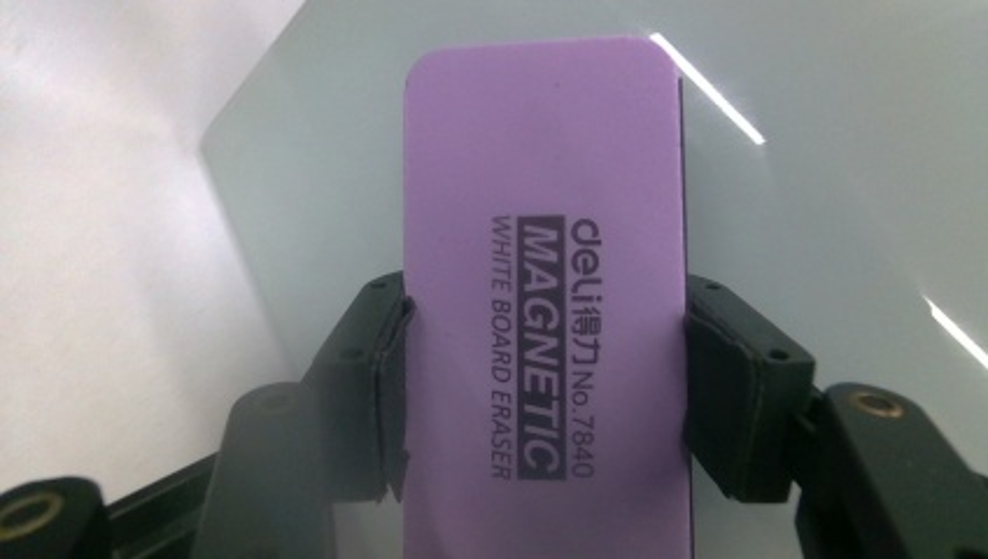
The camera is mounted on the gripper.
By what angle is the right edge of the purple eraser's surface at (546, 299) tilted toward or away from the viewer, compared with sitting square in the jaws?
Toward the viewer by 8°.
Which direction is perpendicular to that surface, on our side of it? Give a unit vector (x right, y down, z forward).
x=-0.13, y=-0.01, z=-0.99
